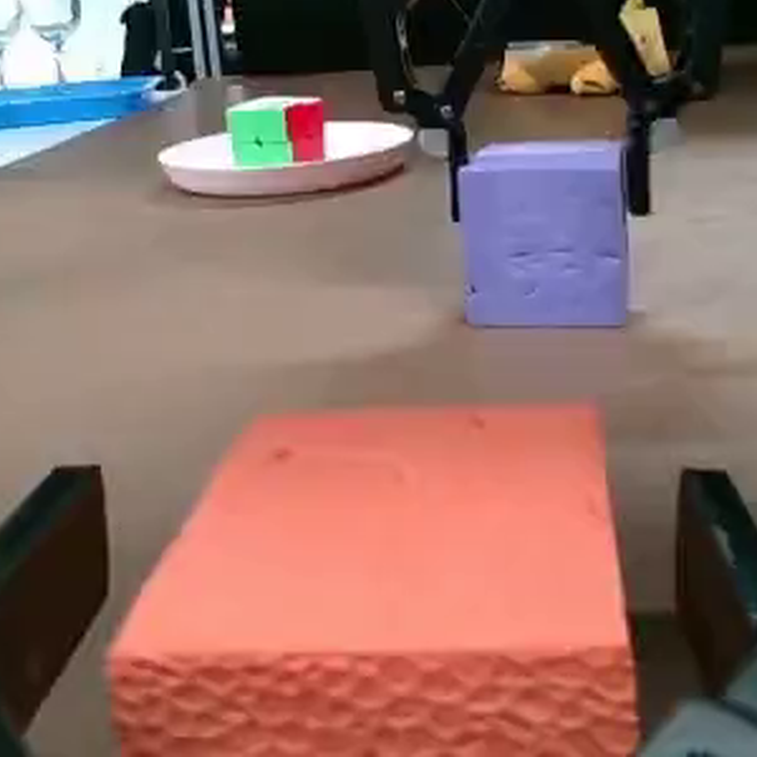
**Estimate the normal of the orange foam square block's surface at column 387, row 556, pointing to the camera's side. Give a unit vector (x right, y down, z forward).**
(-0.09, -0.91, -0.40)

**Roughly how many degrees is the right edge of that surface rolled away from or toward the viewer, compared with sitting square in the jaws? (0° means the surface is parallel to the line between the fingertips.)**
4 degrees toward.

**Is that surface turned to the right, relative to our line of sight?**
No.

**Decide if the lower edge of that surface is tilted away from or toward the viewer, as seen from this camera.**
Toward.

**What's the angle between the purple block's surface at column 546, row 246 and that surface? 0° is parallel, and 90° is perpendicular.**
90 degrees.

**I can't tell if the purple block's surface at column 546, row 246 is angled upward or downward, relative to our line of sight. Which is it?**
Down.

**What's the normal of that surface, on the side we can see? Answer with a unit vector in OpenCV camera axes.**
(-0.25, 0.42, -0.88)

